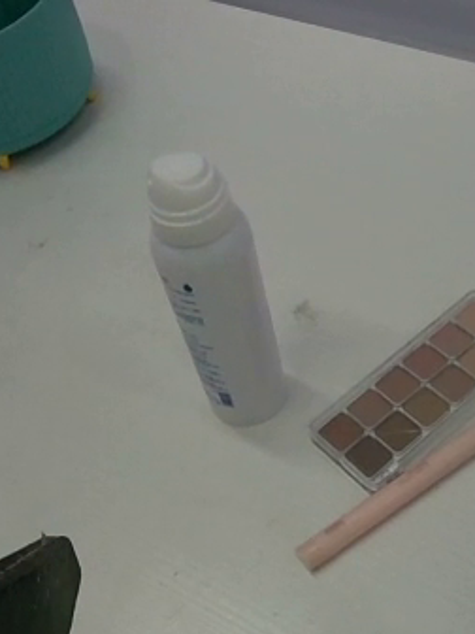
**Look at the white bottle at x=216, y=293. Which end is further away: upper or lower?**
Lower.

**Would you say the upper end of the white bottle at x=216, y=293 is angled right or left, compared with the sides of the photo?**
Left.

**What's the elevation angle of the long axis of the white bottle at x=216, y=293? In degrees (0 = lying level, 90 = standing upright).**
87°.

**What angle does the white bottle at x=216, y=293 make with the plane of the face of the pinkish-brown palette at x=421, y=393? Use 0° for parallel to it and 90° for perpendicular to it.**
87°.

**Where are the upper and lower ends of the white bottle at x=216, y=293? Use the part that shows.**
x=173, y=153 and x=256, y=423

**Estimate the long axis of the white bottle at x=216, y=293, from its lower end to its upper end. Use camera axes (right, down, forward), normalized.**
x=-0.19, y=-0.68, z=-0.71

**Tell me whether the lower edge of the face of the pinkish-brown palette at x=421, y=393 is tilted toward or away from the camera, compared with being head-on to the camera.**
Toward.

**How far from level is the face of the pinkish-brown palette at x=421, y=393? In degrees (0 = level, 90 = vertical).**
1°.

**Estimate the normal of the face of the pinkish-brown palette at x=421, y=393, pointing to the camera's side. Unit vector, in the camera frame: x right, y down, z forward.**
x=-0.18, y=-0.65, z=-0.74

